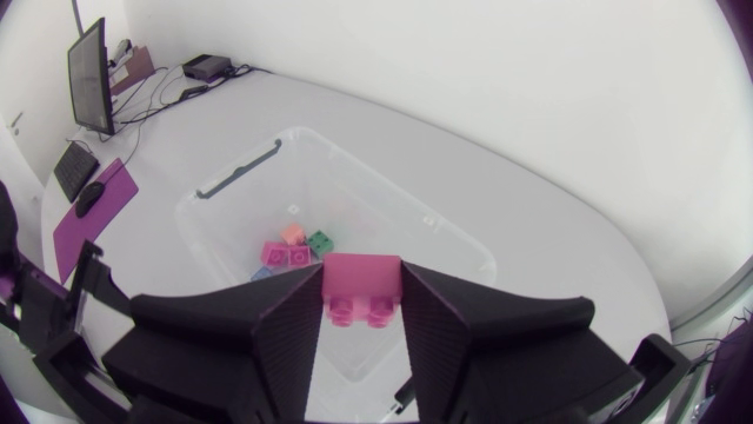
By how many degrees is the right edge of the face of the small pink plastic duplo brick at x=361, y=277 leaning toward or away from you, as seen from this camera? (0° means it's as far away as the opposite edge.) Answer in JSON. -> {"direction": "away", "degrees": 2}
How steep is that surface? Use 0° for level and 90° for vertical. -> 7°
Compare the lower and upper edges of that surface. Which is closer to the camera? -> lower
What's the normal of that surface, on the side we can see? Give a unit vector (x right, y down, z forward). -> x=0.08, y=-0.47, z=-0.88
